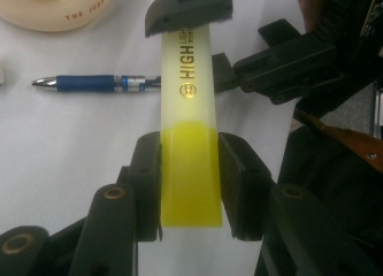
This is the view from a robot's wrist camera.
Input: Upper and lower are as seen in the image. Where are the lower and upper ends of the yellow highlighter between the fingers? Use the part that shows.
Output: x=192, y=226 and x=185, y=27
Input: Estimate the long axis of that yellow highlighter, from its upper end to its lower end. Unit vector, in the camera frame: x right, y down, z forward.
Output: [0.03, 0.94, -0.33]
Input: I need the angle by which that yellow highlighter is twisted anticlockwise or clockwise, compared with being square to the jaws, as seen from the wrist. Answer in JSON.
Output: {"direction": "none", "degrees": 0}
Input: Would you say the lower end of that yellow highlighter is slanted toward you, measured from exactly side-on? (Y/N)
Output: Y
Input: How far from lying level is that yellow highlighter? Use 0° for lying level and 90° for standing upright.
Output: 2°.
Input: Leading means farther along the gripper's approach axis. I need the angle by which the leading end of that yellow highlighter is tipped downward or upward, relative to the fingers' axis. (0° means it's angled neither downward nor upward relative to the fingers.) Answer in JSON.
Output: {"direction": "up", "degrees": 53}
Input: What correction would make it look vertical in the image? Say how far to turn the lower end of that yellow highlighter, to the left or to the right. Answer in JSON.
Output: {"turn": "left", "degrees": 2}
